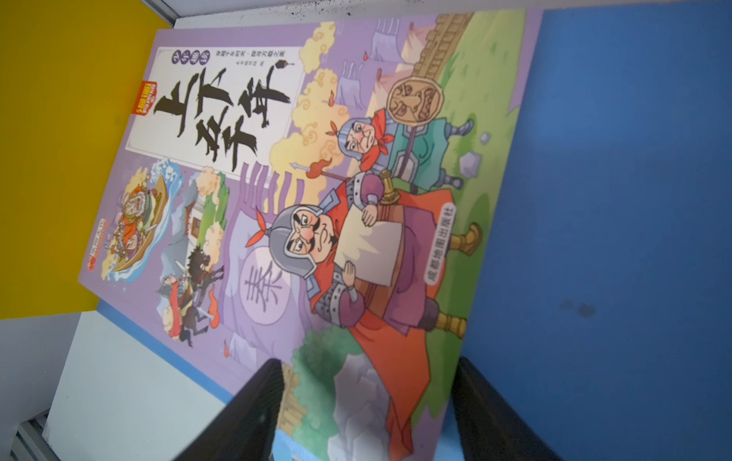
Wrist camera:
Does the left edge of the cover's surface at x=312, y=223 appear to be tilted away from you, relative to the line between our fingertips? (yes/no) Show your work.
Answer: Normal (right, down, forward): x=-0.34, y=-0.13, z=-0.93
Line between the fingertips: x=1.00, y=0.01, z=0.01
Result: yes
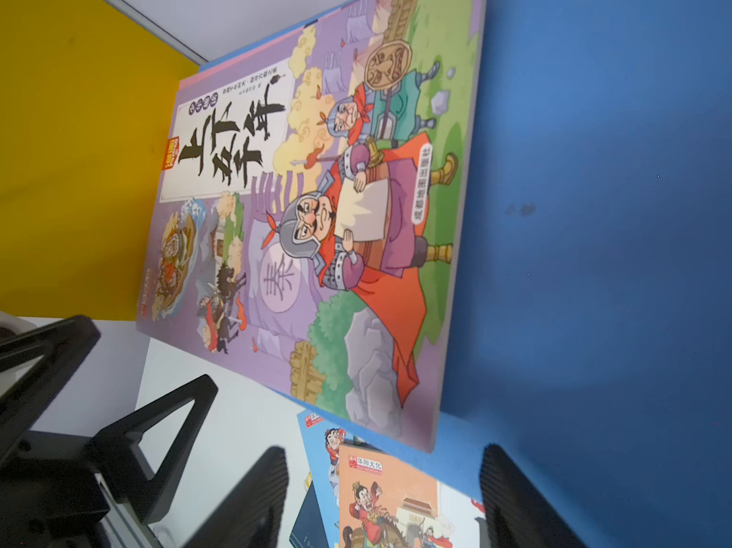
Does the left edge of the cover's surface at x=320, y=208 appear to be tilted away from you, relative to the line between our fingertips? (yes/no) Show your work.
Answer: Normal (right, down, forward): x=-0.59, y=-0.13, z=-0.79
Line between the fingertips: x=1.00, y=0.01, z=-0.05
Result: yes
